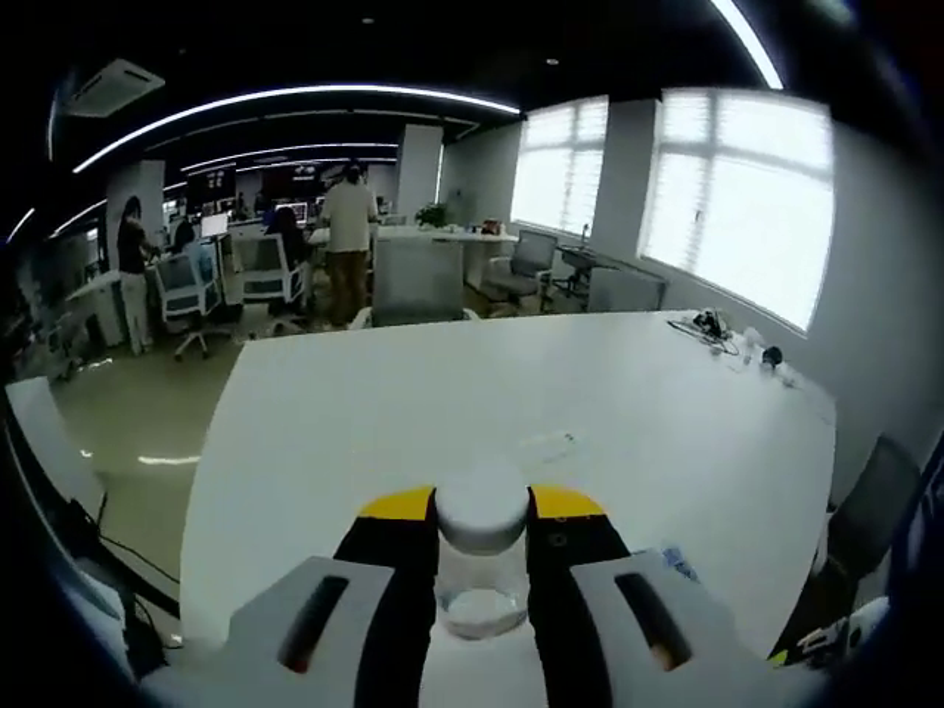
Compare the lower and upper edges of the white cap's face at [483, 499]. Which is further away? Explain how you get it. Normal (right, down, forward): (-0.06, -0.85, -0.52)
Result: The upper edge
